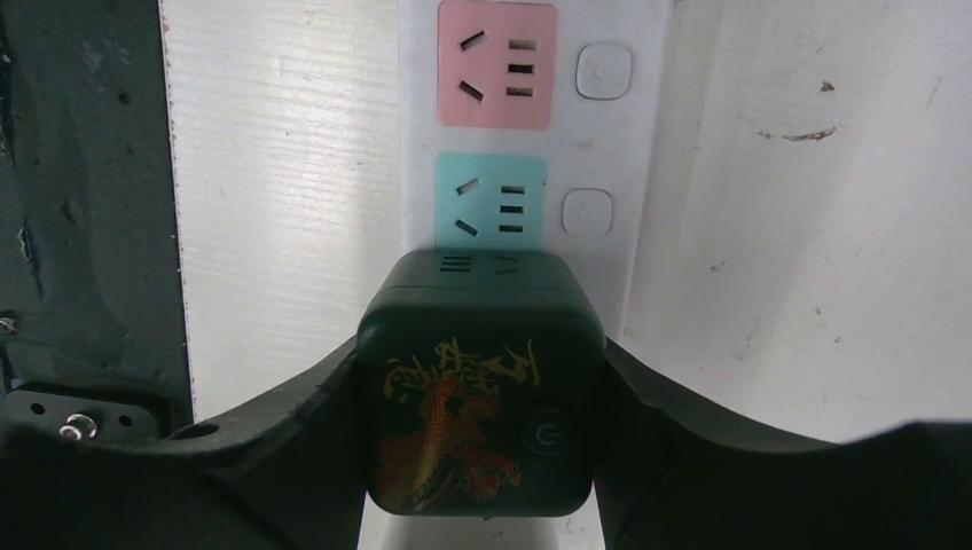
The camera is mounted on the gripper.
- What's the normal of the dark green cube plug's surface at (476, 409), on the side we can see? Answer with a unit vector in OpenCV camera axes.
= x=0.01, y=0.25, z=-0.97
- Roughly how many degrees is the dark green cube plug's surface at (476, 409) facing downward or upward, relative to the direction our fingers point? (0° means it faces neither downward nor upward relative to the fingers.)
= Up by 35 degrees.
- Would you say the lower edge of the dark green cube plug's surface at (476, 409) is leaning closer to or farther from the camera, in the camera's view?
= Farther.
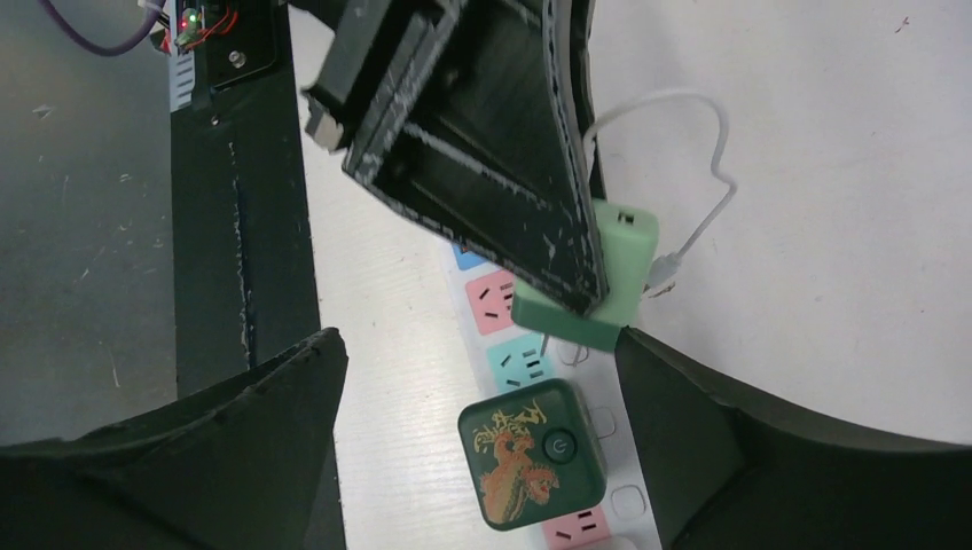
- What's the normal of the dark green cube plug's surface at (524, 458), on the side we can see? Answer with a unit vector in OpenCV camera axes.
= x=-0.22, y=-0.22, z=-0.95
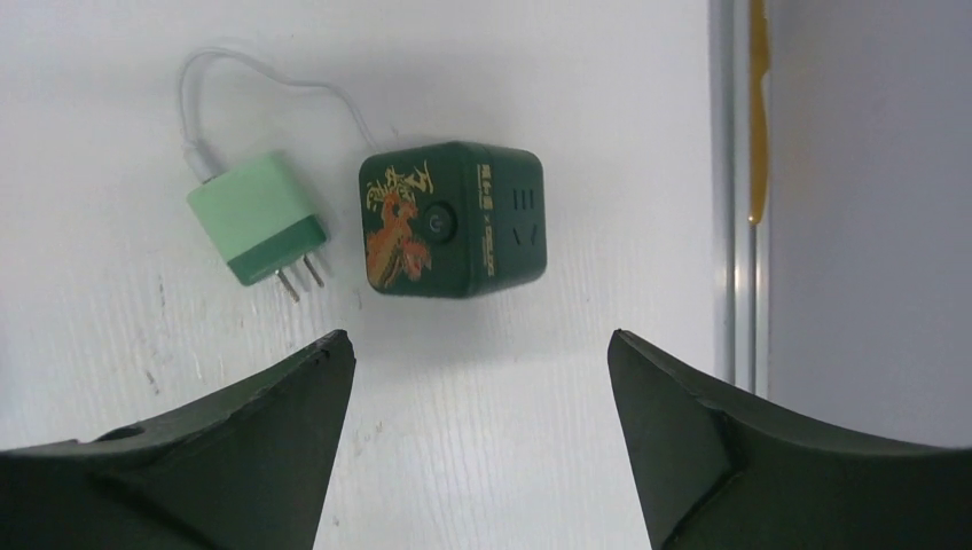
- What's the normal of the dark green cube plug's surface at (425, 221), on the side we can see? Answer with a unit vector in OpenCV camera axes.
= x=-0.56, y=0.11, z=-0.82
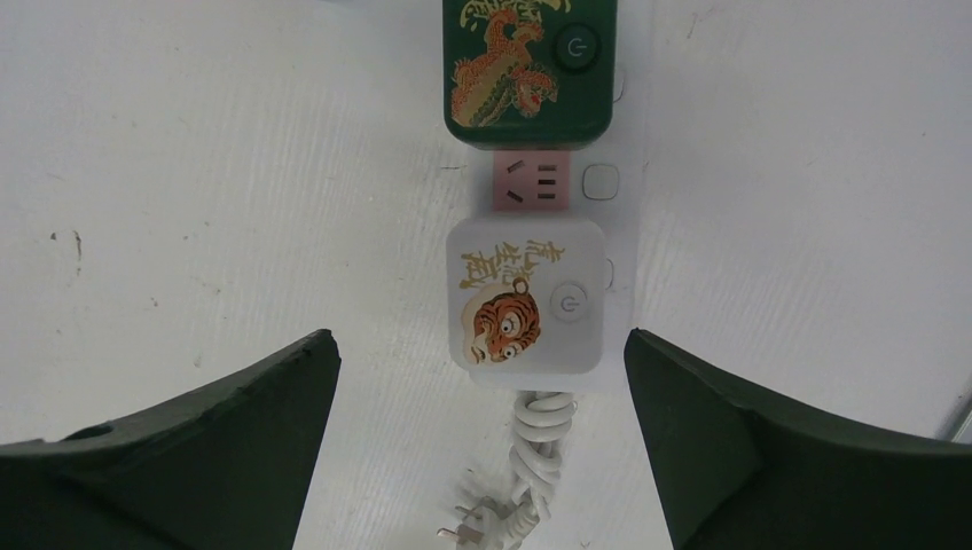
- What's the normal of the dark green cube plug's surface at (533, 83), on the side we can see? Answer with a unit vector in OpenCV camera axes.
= x=-0.11, y=0.21, z=-0.97
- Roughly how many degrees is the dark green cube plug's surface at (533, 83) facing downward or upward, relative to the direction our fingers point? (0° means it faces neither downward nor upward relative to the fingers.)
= Up by 38 degrees.
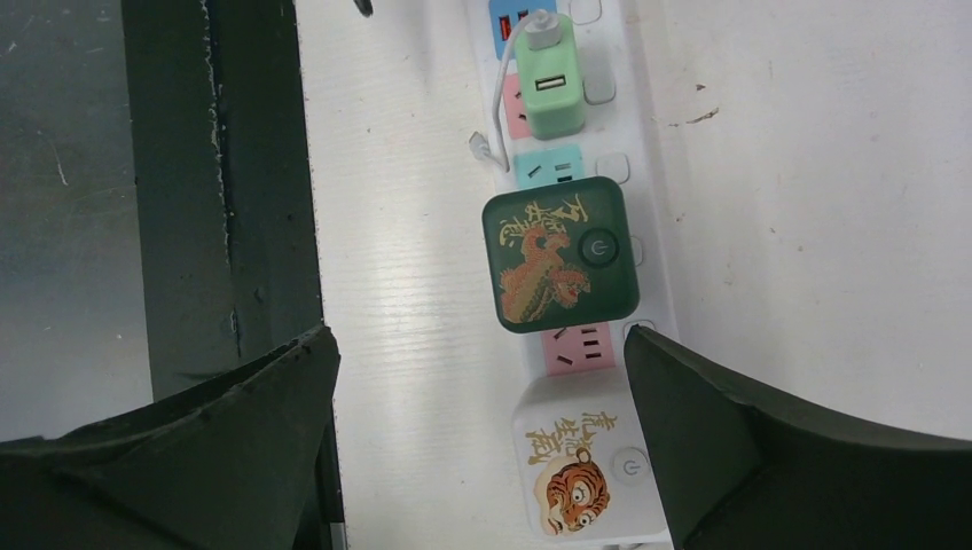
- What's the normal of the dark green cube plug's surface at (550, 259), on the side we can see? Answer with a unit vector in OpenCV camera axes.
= x=-0.15, y=-0.03, z=-0.99
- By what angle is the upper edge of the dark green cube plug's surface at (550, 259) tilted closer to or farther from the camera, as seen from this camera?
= Farther by 4 degrees.
